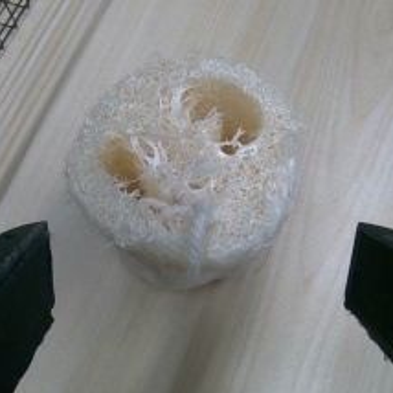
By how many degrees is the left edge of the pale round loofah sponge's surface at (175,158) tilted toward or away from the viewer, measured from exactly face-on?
5 degrees away

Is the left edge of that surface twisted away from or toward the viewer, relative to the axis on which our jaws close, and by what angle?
5 degrees away

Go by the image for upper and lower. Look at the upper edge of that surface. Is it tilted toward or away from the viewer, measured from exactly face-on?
away

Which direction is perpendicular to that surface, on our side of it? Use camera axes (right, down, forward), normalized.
x=-0.03, y=-0.49, z=-0.87

